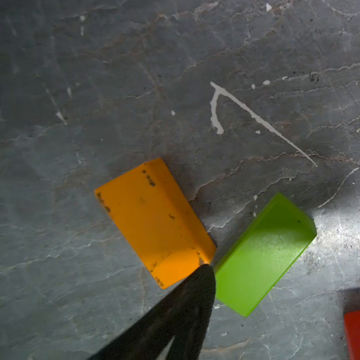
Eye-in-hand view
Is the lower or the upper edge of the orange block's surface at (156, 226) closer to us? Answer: upper
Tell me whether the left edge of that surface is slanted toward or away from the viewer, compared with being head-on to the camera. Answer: away
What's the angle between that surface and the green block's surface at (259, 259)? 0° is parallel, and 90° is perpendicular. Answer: 2°
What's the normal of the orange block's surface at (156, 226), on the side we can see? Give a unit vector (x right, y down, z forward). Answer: [-0.39, 0.27, -0.88]
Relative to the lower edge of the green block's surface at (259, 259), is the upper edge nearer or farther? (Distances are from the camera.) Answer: nearer
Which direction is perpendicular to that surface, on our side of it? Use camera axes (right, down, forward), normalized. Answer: [-0.43, 0.26, -0.86]
